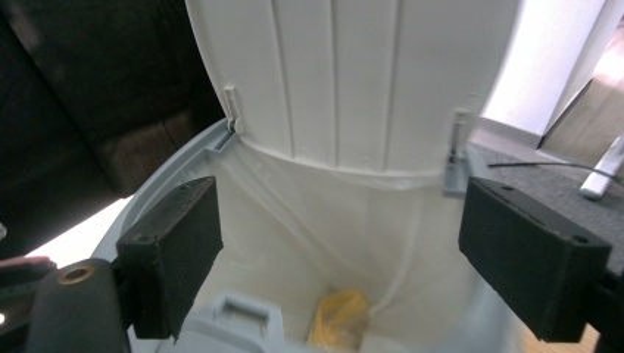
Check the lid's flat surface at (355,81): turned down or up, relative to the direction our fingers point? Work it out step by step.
Normal (right, down, forward): (-0.33, 0.63, -0.70)
Fingers: (-0.01, -0.31, 0.95)
Result: Down.
